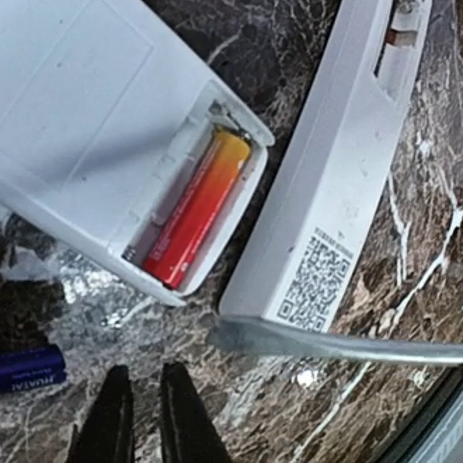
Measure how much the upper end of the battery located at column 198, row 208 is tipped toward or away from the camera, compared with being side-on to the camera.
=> 11° away
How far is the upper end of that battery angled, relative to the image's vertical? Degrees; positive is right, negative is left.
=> 30
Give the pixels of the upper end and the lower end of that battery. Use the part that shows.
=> column 238, row 135 and column 155, row 279
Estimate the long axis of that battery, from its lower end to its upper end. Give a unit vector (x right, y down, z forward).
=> [0.47, -0.86, 0.18]
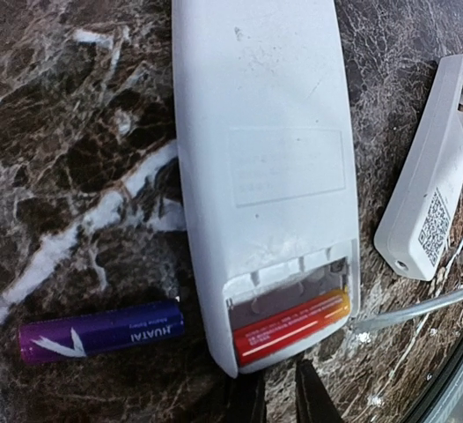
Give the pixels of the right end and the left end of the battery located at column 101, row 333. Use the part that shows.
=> column 182, row 315 and column 19, row 347
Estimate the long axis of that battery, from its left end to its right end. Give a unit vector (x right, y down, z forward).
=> [0.88, -0.10, 0.46]
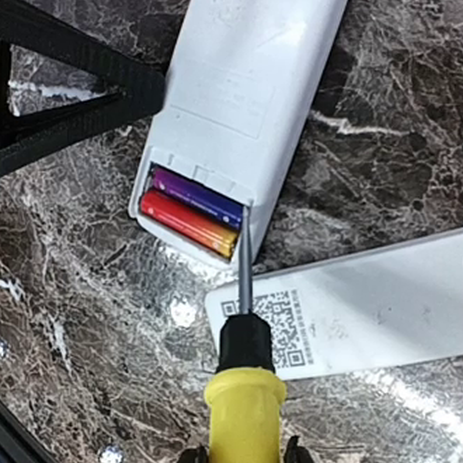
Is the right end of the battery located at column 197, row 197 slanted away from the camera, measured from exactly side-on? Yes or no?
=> No
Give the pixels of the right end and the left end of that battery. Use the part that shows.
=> column 244, row 220 and column 151, row 174
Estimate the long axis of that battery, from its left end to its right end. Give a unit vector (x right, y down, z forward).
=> [0.83, 0.42, -0.36]
